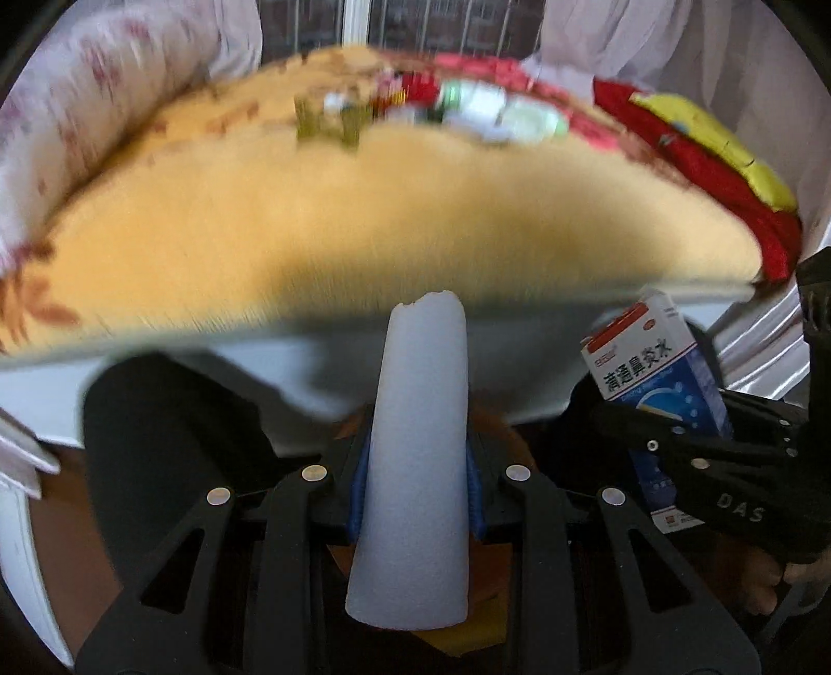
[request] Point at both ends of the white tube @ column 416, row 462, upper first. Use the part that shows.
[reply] column 424, row 290 and column 408, row 630
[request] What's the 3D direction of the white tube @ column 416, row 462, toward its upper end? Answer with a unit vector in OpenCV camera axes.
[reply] [0.05, -0.76, 0.64]
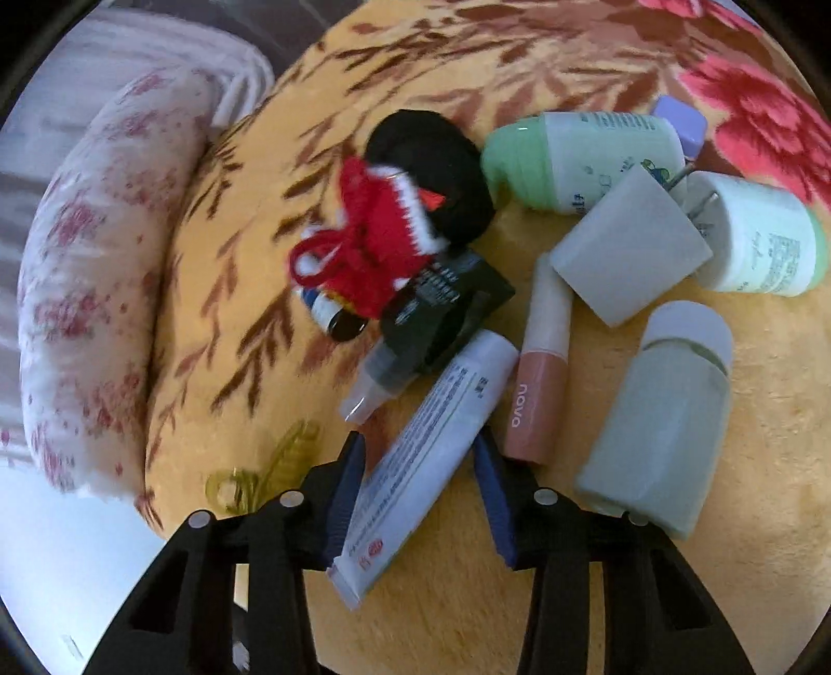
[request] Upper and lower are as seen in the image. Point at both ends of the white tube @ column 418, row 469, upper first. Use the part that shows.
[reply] column 498, row 334 and column 331, row 596
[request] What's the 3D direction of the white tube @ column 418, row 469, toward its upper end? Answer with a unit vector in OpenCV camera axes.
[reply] [0.53, -0.82, 0.23]
